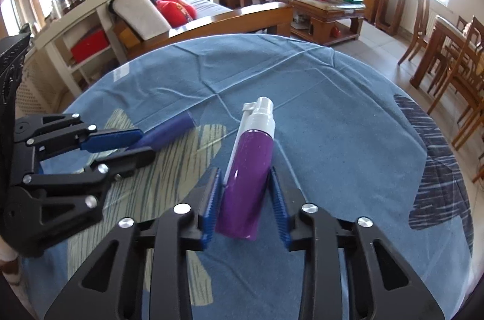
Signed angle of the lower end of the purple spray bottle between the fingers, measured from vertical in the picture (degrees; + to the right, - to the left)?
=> -11
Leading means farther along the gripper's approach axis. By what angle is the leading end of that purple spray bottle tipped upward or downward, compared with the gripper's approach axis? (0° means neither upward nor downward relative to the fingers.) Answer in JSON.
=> {"direction": "up", "degrees": 41}
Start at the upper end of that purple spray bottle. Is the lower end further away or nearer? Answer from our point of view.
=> nearer
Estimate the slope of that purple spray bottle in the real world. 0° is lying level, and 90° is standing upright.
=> 0 deg
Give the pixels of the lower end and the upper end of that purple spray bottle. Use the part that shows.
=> <232, 238> and <261, 96>
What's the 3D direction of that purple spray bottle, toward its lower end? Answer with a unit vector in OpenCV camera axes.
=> x=-0.19, y=0.89, z=-0.41
